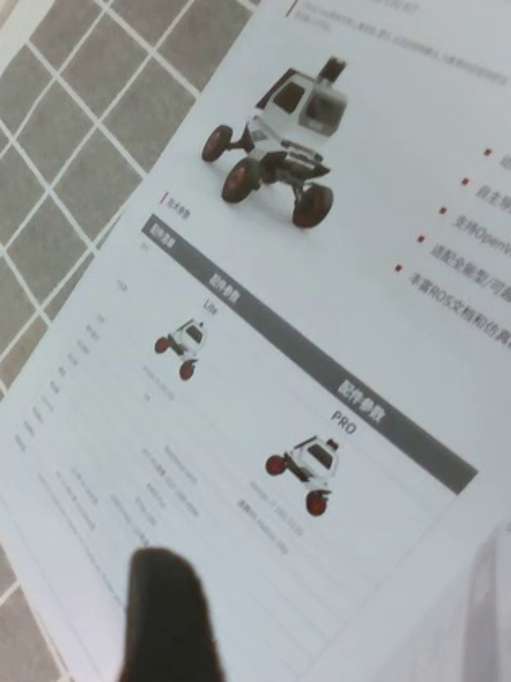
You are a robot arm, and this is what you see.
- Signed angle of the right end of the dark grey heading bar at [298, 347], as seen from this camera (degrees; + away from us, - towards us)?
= -37
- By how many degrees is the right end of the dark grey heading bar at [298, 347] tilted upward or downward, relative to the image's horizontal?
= 40 degrees down
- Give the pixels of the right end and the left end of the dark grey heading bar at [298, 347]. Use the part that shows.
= [465, 486] and [146, 221]
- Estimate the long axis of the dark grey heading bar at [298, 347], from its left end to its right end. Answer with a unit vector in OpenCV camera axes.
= (0.59, 0.53, -0.61)
